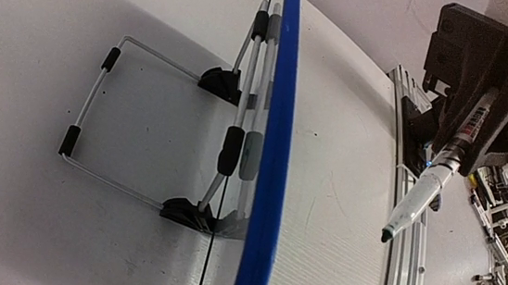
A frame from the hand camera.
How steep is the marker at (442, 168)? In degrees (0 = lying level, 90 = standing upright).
21°
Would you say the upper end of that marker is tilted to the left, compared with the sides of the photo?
No
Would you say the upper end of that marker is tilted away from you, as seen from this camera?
Yes
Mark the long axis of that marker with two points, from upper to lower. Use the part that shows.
(493, 87) and (382, 241)
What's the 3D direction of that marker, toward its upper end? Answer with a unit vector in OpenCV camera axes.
x=0.76, y=-0.52, z=0.39
